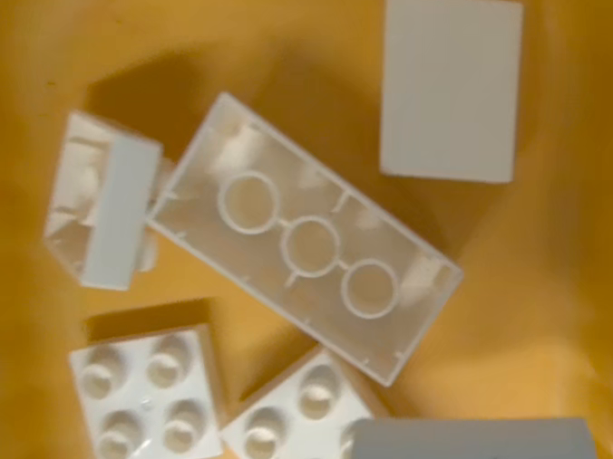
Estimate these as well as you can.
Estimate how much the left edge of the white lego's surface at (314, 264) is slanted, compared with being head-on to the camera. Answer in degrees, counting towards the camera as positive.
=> -6
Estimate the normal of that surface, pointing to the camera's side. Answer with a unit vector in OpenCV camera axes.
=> [-0.11, 0.04, -0.99]
